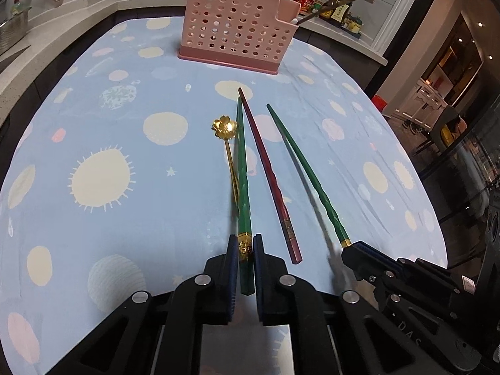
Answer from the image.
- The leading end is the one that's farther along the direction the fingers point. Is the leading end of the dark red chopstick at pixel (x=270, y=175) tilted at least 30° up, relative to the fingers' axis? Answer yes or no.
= Yes.
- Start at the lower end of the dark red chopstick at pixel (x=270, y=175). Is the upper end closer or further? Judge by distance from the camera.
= Further.
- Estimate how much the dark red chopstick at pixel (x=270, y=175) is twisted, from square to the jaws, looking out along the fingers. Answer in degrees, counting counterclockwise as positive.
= 17
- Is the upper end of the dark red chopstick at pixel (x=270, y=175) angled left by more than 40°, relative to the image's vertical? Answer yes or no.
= No.
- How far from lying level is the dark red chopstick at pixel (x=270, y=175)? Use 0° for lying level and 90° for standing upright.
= 1°.
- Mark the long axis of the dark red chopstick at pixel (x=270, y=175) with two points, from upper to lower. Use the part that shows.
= (x=239, y=88) and (x=298, y=263)
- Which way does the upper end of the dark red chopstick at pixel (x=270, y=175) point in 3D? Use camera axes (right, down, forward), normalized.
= (-0.23, -0.85, 0.47)
